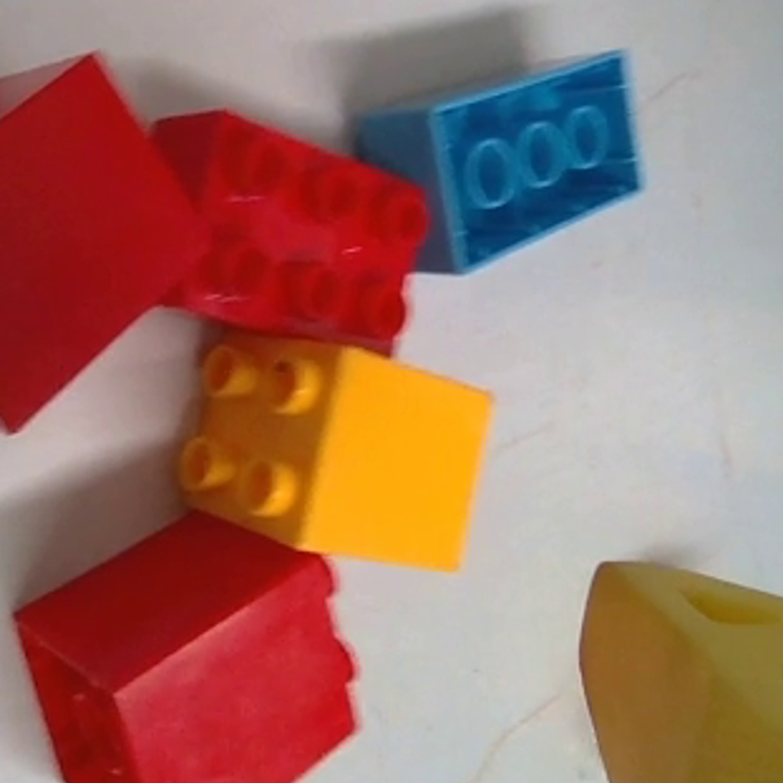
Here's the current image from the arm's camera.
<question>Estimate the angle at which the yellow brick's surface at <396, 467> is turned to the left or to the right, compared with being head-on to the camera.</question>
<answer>right by 47°</answer>
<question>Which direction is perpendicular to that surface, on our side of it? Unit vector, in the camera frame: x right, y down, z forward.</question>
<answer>[0.72, 0.12, -0.68]</answer>
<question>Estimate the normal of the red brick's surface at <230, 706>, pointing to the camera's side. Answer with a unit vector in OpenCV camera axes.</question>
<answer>[0.72, 0.11, -0.69]</answer>
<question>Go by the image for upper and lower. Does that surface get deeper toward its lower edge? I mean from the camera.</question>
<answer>yes</answer>
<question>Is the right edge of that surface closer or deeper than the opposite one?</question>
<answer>deeper</answer>
